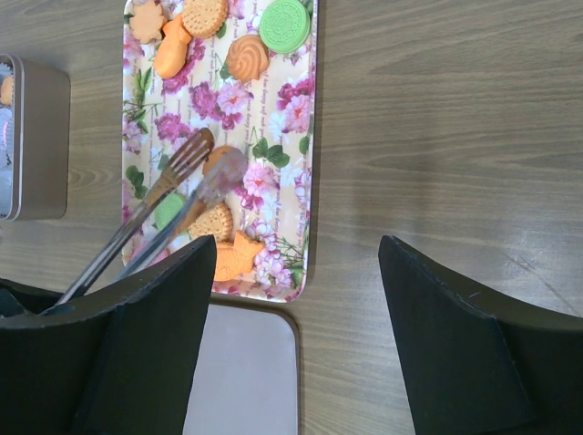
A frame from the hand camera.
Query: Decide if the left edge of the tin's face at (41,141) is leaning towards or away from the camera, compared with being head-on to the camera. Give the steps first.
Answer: Normal (right, down, forward): x=0.92, y=0.12, z=-0.37
Result: Towards
